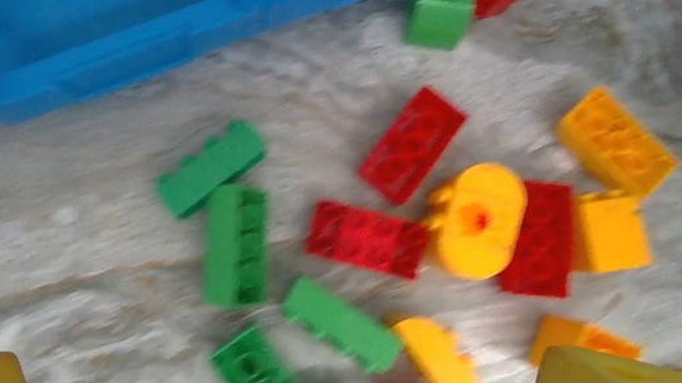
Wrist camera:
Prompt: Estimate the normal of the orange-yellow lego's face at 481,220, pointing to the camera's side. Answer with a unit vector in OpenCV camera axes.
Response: (0.15, -0.10, -0.98)

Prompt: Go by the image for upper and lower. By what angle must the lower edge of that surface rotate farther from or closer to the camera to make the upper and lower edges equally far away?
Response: turn it farther from the camera by 3°

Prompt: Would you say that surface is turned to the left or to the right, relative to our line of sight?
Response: to the right

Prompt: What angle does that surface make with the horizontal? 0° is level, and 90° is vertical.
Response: 1°

